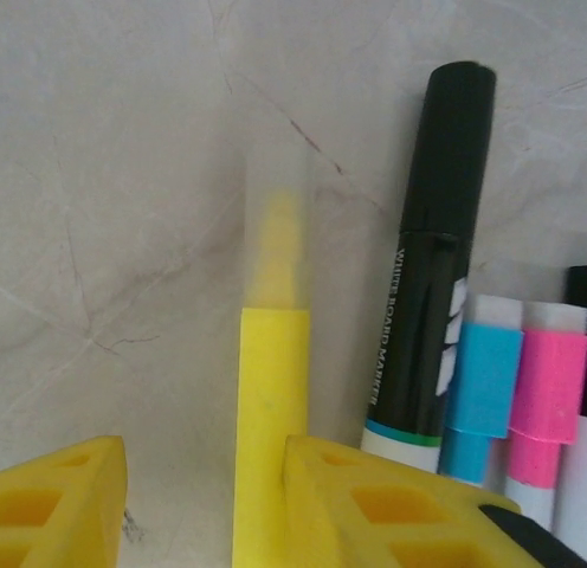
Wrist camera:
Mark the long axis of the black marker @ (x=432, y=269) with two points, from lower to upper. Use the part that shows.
(x=400, y=462) and (x=465, y=61)
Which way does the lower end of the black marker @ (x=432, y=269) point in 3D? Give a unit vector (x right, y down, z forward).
(-0.17, 0.98, -0.07)
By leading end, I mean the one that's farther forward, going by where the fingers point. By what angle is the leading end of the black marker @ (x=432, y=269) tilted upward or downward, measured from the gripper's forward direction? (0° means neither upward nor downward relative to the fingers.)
upward by 62°
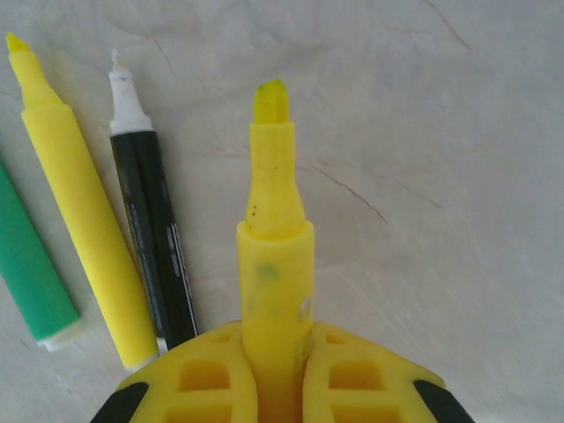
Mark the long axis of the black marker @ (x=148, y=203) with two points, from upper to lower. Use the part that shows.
(x=114, y=50) and (x=180, y=345)
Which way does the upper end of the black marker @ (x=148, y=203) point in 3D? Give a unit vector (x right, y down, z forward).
(-0.19, -0.98, -0.08)
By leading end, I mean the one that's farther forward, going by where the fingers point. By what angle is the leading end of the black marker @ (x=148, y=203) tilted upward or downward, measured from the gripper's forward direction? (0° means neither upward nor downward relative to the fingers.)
upward by 69°
